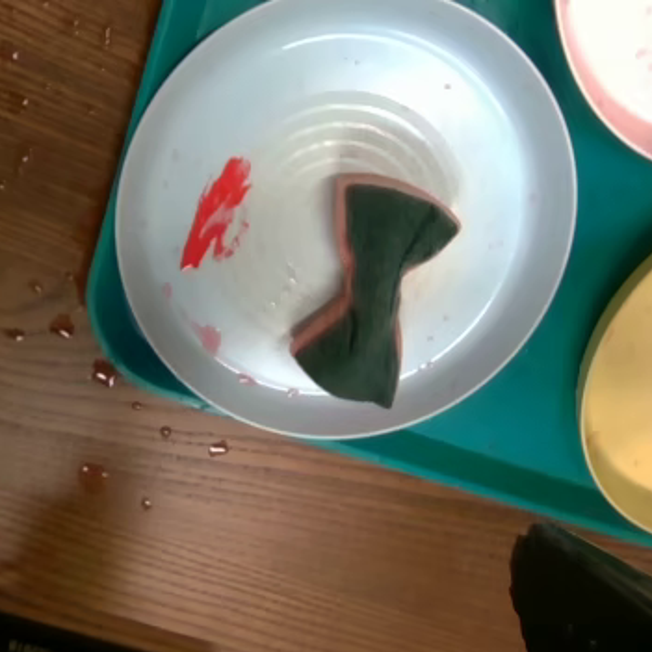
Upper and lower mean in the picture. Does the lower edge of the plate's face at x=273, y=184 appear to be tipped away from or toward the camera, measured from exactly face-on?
away
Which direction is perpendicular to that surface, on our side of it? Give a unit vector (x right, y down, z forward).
[0.14, 0.36, -0.92]
